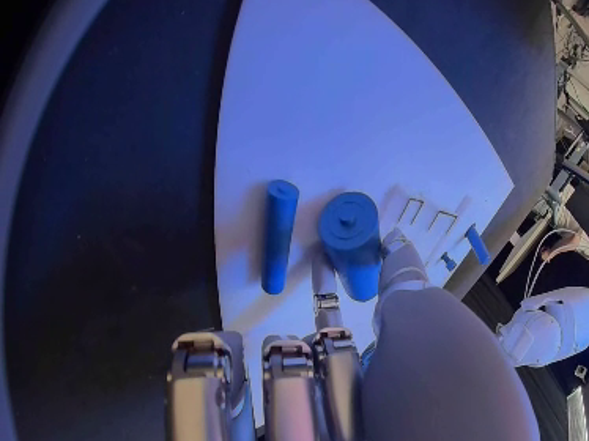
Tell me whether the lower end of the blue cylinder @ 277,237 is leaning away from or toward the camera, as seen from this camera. Away from the camera.
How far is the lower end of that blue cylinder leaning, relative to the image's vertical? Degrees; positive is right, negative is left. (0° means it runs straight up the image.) -5
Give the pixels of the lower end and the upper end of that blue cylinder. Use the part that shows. 273,293 and 283,180
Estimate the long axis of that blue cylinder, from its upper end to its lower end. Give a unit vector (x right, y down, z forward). [-0.15, 0.83, 0.54]
